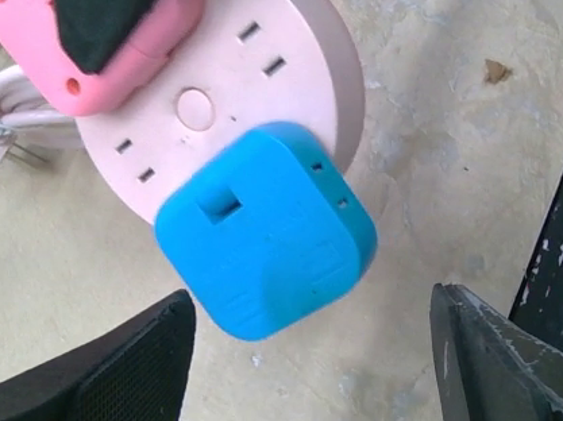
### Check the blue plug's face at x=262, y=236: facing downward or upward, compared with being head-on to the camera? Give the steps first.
Normal (right, down, forward): x=-0.48, y=0.34, z=-0.81
Result: Down

